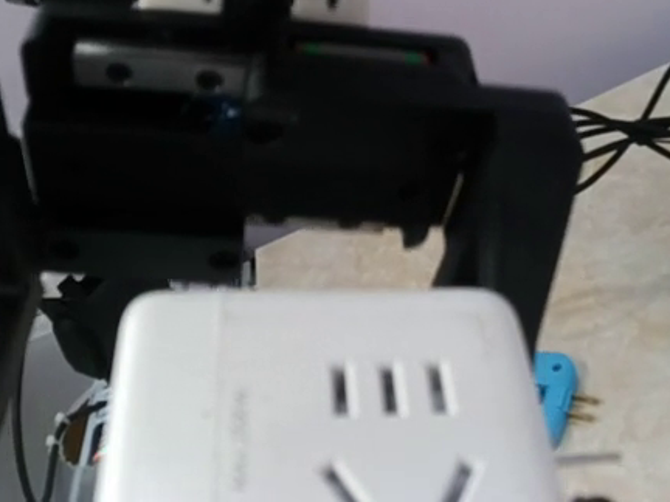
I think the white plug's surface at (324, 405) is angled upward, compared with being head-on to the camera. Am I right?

yep

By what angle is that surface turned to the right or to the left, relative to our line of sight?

3° right

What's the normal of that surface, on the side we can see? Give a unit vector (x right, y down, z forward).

x=0.06, y=-0.72, z=-0.69

